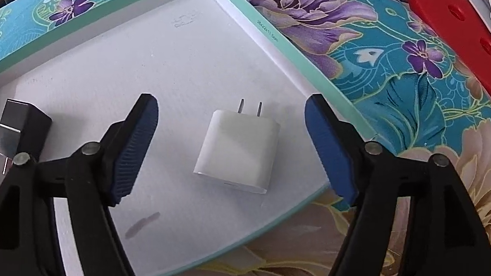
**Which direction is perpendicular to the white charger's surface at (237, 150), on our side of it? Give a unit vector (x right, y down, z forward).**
x=-0.01, y=-0.32, z=-0.95

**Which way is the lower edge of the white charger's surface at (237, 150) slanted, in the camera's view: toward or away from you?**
toward me

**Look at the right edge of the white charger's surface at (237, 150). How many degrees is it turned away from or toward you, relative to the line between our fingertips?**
toward me by 4°

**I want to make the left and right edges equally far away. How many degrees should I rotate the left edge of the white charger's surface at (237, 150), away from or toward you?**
turn it toward me by 2°

